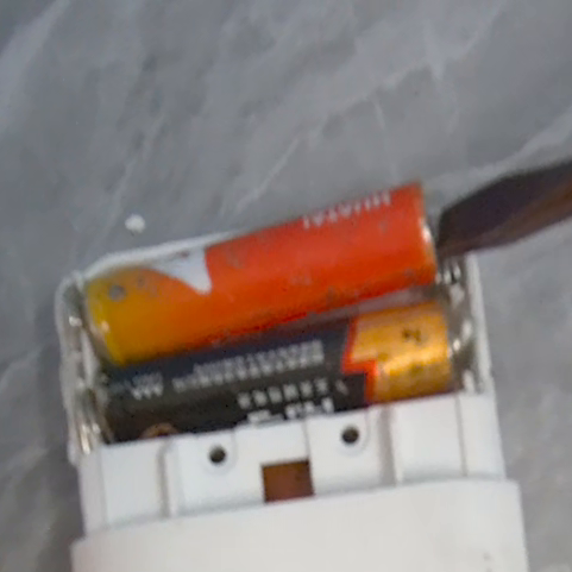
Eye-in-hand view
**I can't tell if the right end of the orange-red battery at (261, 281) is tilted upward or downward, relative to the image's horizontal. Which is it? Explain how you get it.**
Ends: right (431, 229); left (91, 332)
Result: upward

